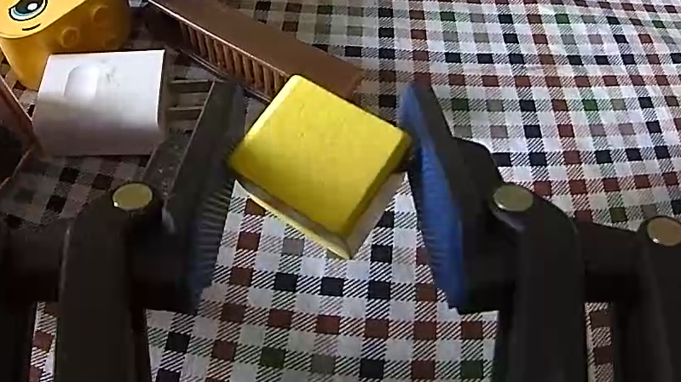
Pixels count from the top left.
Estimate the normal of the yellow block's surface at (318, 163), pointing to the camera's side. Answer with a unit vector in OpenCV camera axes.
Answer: (-0.04, -0.23, -0.97)
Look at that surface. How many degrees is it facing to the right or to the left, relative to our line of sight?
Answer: 5 deg left
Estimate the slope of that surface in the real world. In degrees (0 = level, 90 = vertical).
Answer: 15 deg
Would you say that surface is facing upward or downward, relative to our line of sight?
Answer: up
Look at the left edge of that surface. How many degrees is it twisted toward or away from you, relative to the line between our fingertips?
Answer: 5 deg away
